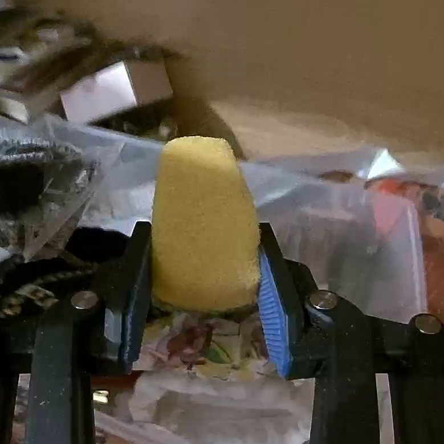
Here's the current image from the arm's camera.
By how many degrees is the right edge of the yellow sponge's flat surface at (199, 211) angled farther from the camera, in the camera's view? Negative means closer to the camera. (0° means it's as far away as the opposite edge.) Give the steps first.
Normal (right, down, forward): x=0.07, y=-0.52, z=-0.85
Result: 2
